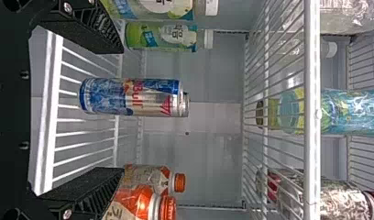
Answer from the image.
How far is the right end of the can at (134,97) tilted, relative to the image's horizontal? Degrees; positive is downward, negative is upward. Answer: 2
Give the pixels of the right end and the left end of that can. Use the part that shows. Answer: (182,99) and (79,95)
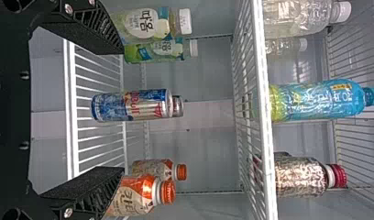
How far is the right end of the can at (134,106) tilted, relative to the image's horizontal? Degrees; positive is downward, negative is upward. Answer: -5
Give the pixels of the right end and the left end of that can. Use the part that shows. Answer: (172,102) and (91,110)
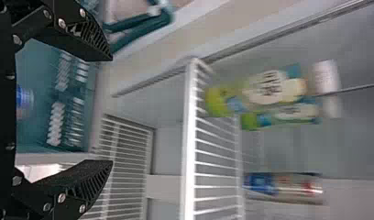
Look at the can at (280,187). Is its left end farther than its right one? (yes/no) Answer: Yes
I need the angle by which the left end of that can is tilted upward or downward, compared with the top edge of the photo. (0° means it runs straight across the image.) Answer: 5 degrees up
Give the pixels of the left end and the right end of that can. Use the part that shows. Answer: (243,184) and (323,191)
